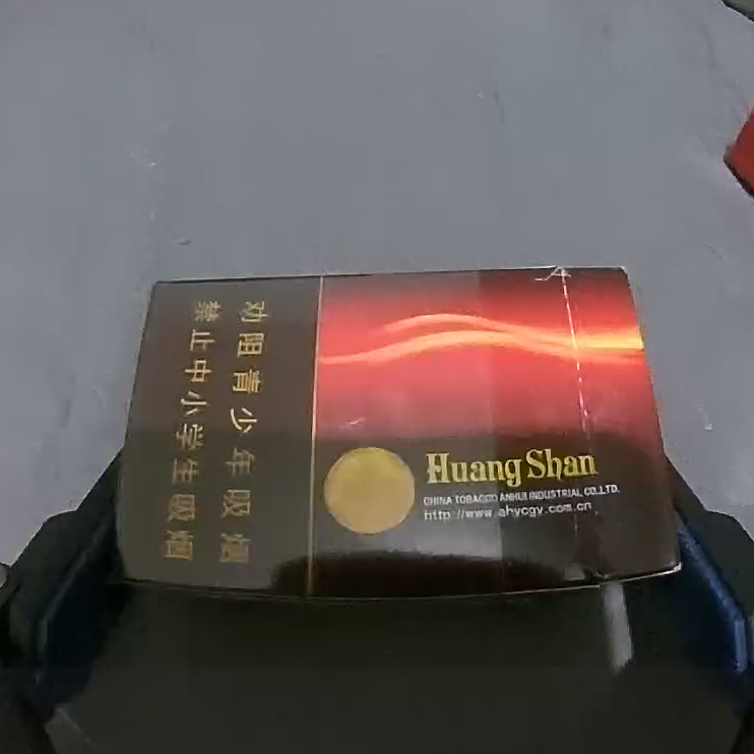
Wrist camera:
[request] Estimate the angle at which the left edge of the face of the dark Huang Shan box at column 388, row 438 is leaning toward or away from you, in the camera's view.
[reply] away from me by 3 deg
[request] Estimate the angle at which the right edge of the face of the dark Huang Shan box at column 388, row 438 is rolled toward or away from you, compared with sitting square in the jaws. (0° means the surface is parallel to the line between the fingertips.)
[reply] toward me by 3 deg
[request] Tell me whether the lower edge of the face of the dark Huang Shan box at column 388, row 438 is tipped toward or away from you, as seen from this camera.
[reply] toward me
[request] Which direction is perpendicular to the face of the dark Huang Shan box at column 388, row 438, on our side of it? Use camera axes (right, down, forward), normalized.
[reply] [-0.06, -0.41, -0.91]
